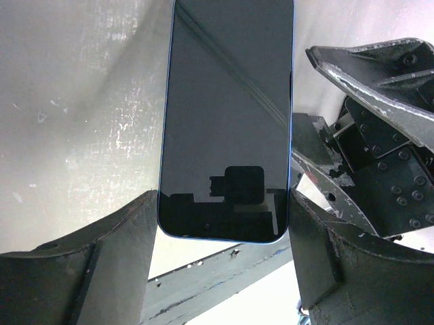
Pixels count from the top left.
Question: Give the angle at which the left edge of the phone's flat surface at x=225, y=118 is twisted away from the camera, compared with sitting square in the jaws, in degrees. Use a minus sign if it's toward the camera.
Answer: -1

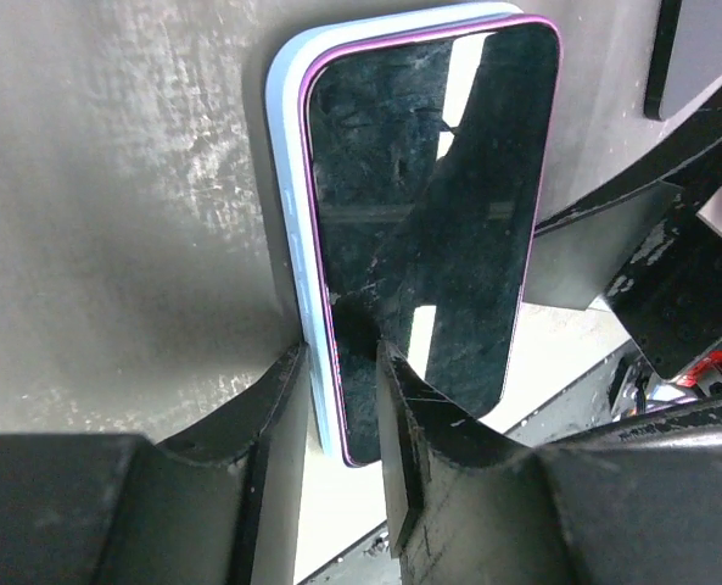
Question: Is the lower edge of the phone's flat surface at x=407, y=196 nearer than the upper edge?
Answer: nope

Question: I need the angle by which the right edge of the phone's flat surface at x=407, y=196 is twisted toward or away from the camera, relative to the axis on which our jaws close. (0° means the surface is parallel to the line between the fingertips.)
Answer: 27 degrees away from the camera

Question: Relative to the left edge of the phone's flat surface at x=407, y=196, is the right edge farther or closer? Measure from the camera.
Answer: farther

